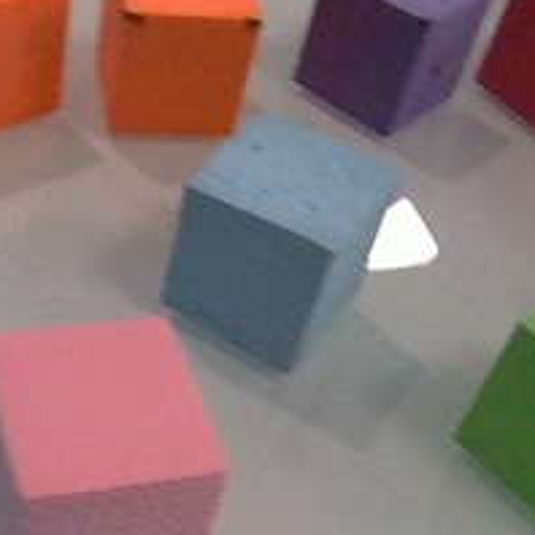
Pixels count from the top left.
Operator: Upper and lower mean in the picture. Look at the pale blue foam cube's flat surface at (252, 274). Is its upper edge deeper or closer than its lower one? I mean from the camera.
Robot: closer
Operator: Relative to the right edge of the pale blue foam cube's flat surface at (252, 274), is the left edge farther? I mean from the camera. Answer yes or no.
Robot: yes
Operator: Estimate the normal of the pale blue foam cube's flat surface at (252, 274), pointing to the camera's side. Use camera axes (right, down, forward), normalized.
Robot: [-0.46, 0.48, -0.75]
